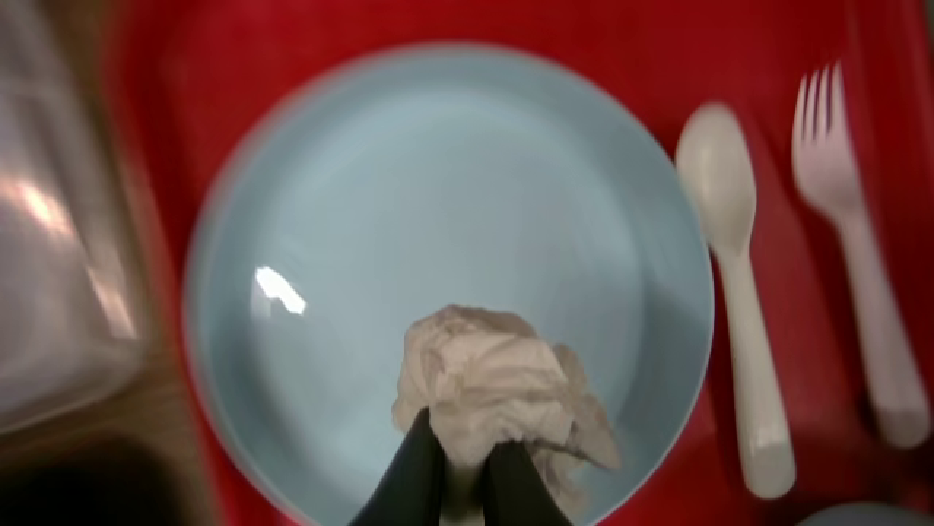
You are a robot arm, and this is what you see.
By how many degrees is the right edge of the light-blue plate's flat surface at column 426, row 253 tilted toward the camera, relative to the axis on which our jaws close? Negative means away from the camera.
-4
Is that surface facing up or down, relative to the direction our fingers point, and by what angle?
23 deg up
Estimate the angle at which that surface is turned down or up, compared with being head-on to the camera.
2 deg down
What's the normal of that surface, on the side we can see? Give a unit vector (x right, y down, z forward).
[0.06, 0.05, -1.00]
